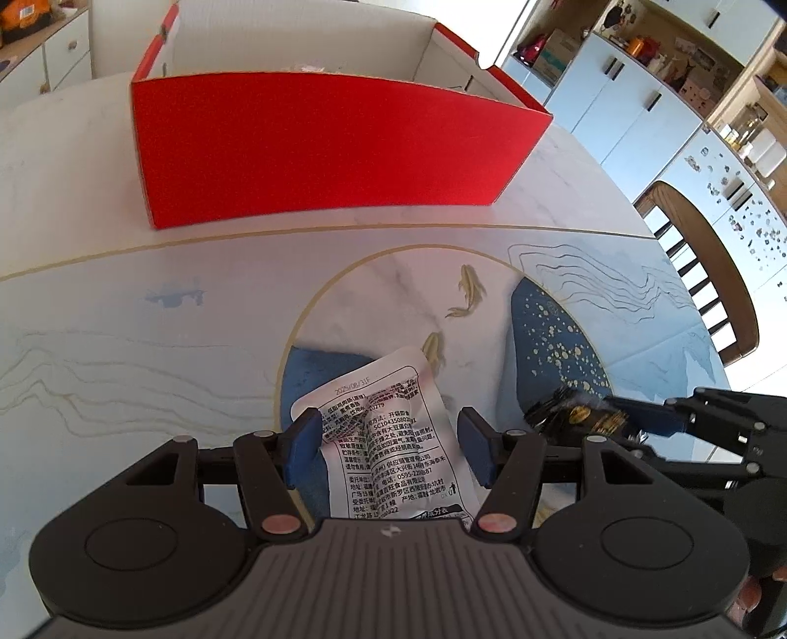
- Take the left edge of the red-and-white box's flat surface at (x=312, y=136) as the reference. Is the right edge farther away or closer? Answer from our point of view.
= Farther away.
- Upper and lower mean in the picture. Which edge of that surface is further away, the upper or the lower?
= The lower edge.
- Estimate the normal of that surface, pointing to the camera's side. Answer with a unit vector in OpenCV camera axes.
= [0.33, 0.88, -0.33]
